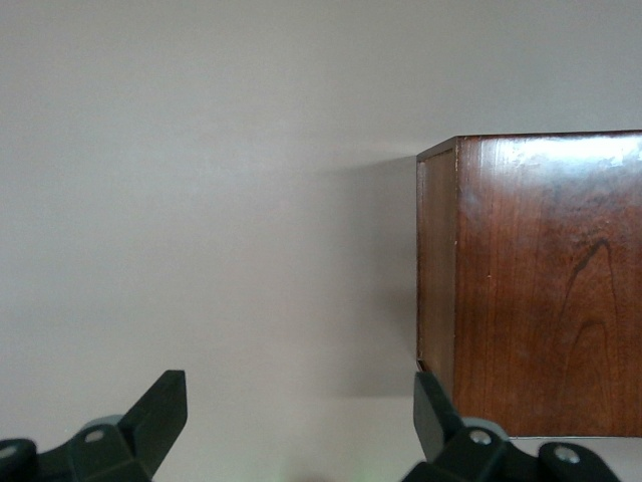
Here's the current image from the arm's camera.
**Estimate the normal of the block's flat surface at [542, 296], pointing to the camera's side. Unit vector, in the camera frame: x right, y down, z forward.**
(-0.05, 0.12, -0.99)

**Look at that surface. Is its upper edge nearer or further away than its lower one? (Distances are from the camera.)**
Nearer.

